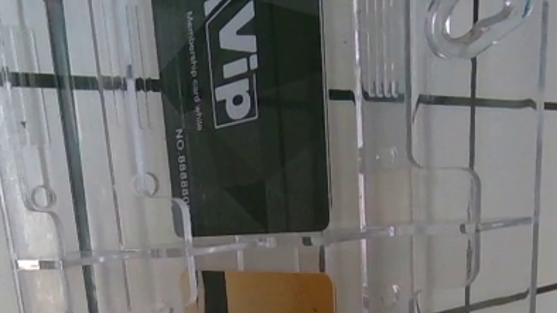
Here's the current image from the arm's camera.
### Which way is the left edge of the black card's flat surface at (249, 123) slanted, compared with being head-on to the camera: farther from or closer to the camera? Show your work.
Normal (right, down, forward): x=-0.62, y=0.00, z=-0.78
Result: farther from the camera

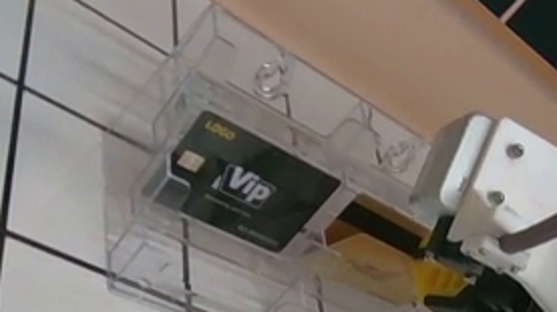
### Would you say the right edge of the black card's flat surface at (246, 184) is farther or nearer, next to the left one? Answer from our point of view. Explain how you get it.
Normal (right, down, forward): x=0.28, y=0.56, z=-0.78
Result: farther

